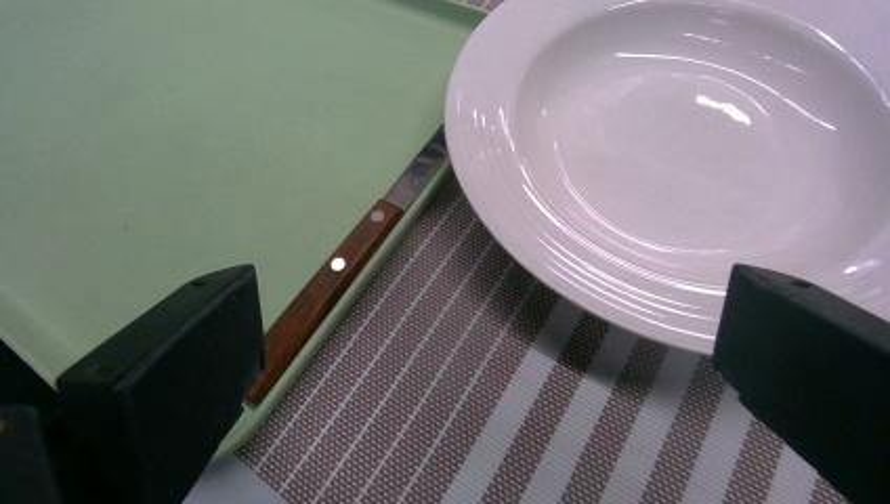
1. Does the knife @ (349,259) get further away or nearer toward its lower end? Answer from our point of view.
Nearer.
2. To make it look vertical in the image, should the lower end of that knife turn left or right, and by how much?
Turn it right by 39 degrees.
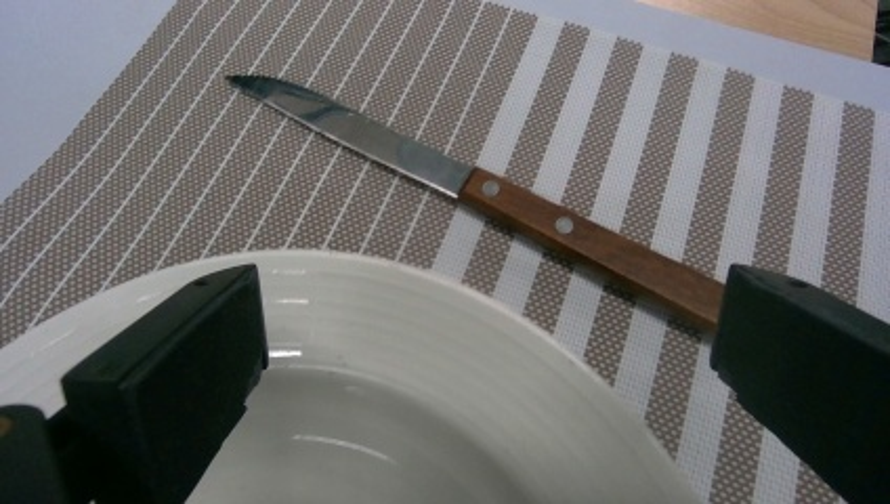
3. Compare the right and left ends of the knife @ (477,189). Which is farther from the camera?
Left.
